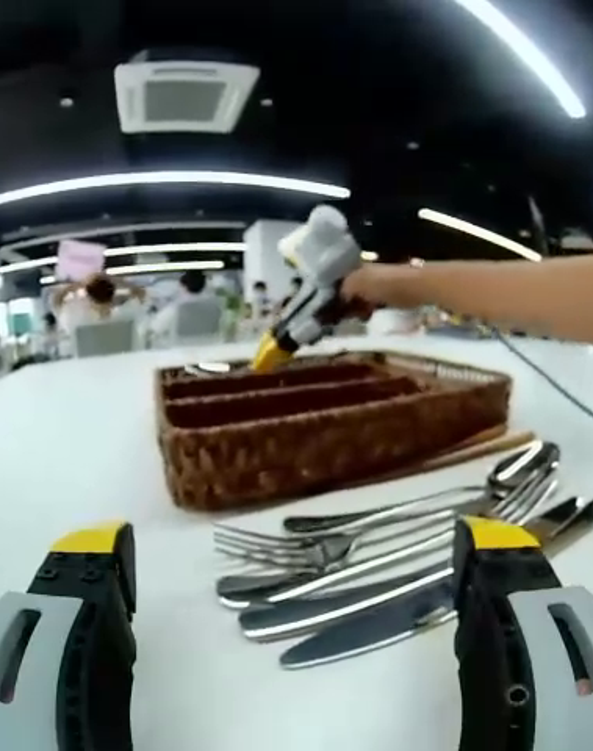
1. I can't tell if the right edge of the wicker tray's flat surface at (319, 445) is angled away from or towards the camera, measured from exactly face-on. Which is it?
away
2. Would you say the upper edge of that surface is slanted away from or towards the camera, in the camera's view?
towards
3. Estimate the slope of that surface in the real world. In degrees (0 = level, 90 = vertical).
85 deg
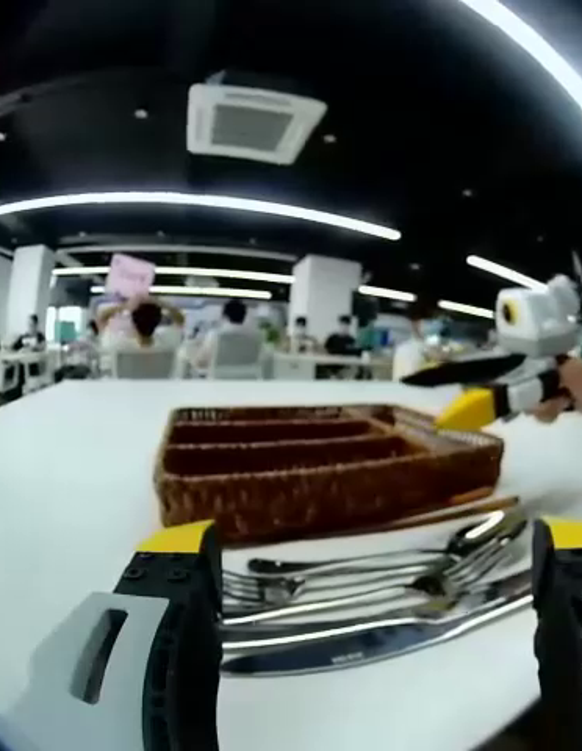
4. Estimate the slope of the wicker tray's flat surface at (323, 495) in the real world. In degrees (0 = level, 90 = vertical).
85 deg
